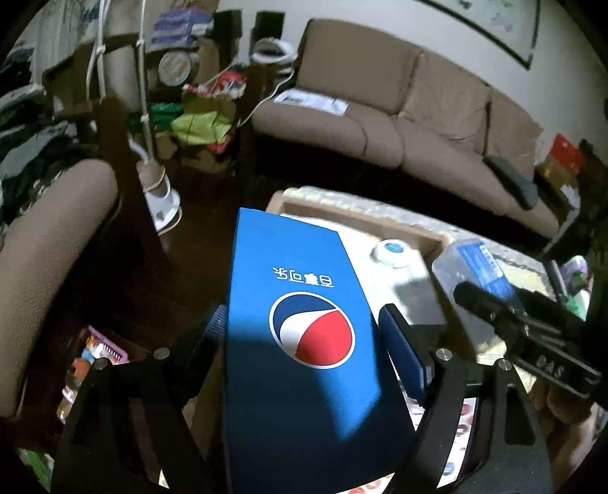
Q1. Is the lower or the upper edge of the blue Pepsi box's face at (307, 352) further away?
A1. upper

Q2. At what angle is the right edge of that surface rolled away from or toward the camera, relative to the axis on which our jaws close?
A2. 17° away

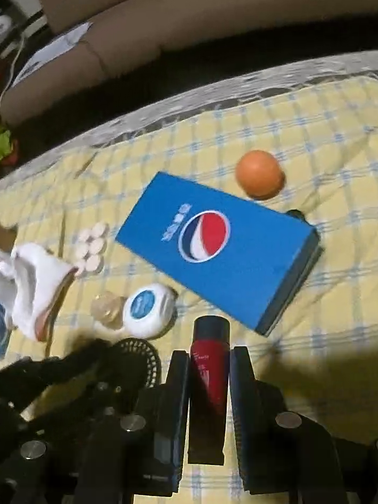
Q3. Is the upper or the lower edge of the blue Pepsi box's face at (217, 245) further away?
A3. upper

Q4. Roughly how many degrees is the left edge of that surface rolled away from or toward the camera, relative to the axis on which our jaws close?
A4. 29° away

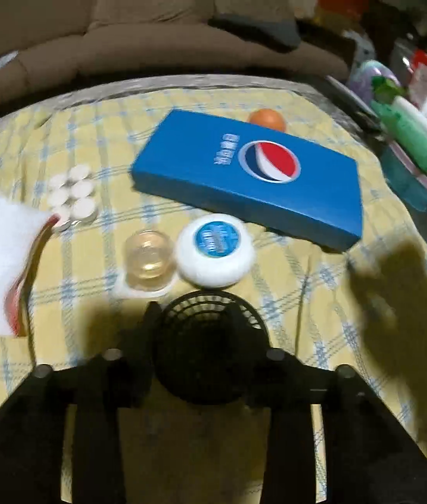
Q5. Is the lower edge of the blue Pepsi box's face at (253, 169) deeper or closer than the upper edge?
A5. closer

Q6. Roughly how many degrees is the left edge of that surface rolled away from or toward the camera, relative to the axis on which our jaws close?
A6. 3° away

